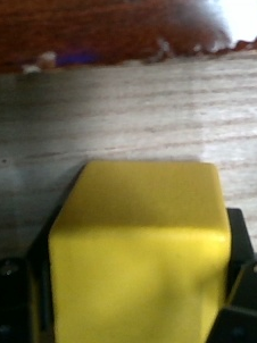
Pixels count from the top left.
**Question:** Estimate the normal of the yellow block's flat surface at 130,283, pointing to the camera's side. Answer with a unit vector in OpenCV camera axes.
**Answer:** (-0.08, 0.37, -0.93)

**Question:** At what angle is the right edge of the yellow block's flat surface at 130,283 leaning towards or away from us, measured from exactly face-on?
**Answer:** 5 deg towards us

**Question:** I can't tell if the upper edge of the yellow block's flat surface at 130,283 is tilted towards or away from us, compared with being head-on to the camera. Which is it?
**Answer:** towards us

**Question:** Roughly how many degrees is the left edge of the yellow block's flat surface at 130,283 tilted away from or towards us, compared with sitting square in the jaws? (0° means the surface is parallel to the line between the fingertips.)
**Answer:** 1 deg towards us

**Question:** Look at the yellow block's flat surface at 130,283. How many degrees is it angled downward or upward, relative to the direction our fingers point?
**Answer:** 2 deg downward

